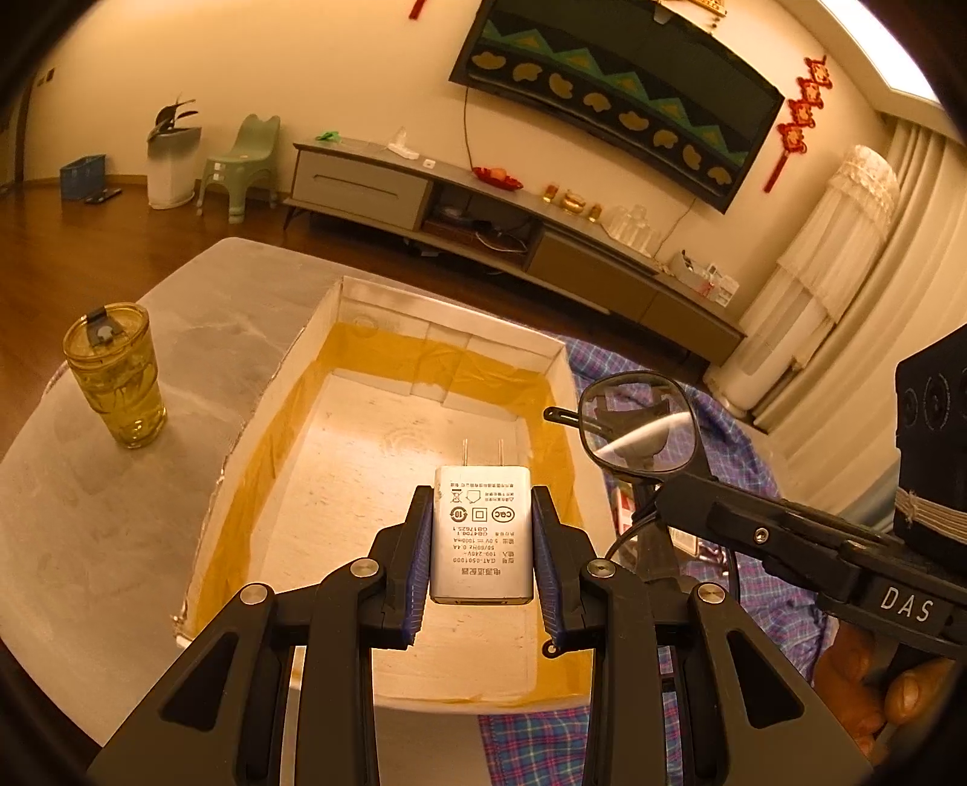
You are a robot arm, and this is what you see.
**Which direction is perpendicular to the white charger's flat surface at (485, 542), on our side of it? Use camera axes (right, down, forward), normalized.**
x=0.03, y=-0.53, z=-0.85

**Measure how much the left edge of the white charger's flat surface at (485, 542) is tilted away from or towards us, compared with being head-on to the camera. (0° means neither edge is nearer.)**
2 degrees towards.

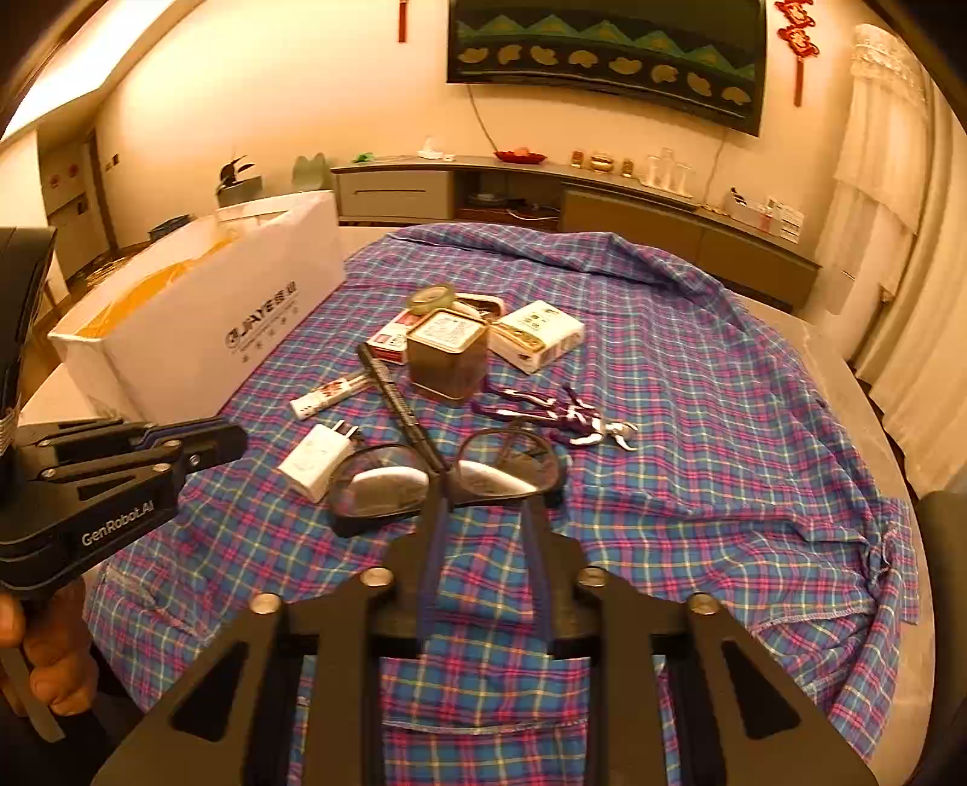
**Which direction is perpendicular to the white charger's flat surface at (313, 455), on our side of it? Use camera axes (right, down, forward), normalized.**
x=0.05, y=-0.71, z=-0.70

